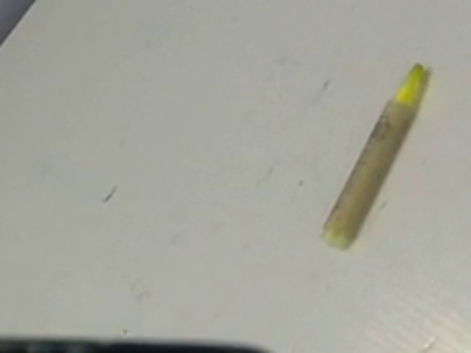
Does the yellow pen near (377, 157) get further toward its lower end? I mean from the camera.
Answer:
no
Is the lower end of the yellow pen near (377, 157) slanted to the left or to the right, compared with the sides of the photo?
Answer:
to the left
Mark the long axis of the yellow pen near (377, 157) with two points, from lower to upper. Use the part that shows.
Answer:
(332, 246) and (424, 64)
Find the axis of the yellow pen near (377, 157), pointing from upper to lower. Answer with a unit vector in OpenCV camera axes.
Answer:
[-0.43, 0.85, -0.30]
